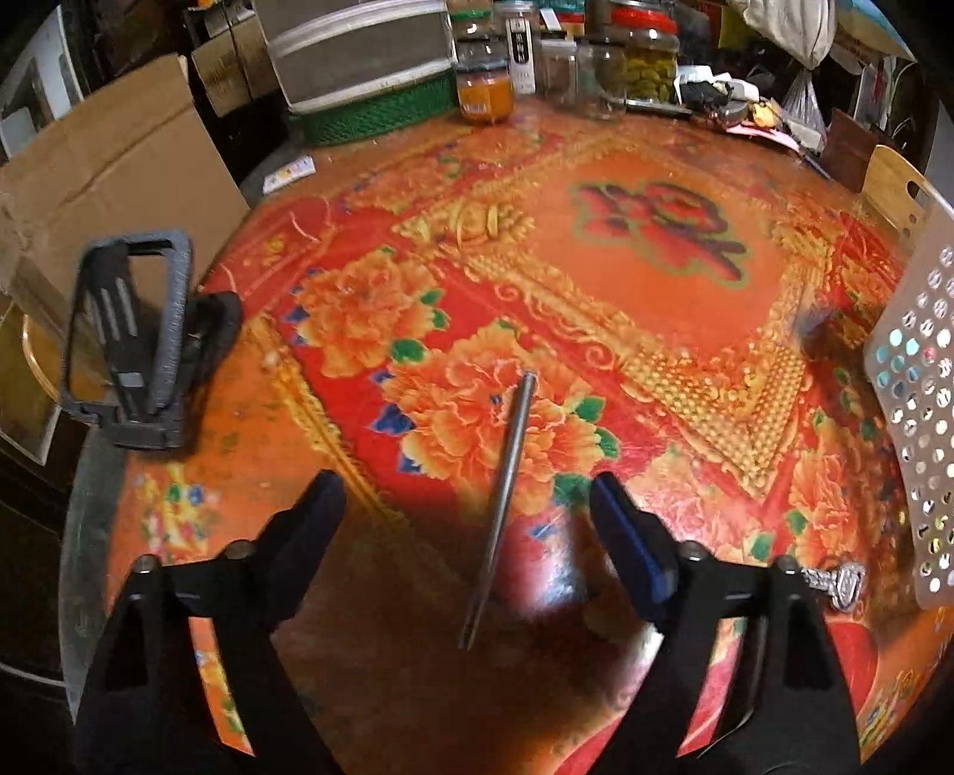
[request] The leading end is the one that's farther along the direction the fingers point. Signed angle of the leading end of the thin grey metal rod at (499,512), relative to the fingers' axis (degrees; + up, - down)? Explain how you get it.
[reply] Ends: upper (527,371); lower (466,649)
Axis, lower to upper (right, down, forward): [0.21, -0.87, 0.44]
Fingers: [-0.04, -0.30, 0.95]
Result: 47
